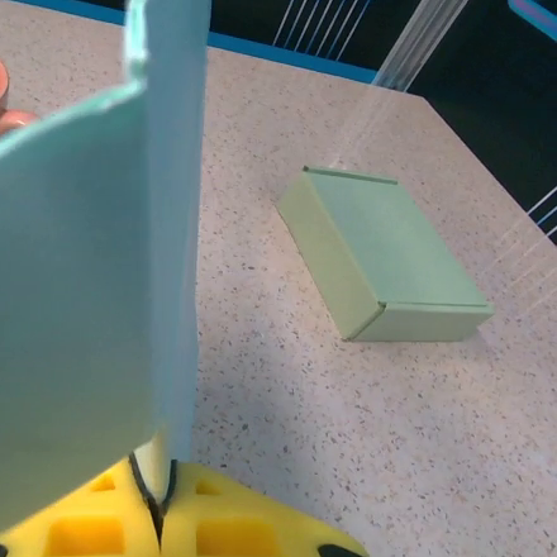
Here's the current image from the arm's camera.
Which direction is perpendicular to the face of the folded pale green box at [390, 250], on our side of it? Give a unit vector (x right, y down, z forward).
(0.42, -0.65, -0.63)
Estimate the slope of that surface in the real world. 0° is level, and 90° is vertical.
1 deg
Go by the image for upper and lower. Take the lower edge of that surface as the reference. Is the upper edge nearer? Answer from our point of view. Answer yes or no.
no
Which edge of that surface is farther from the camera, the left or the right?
right
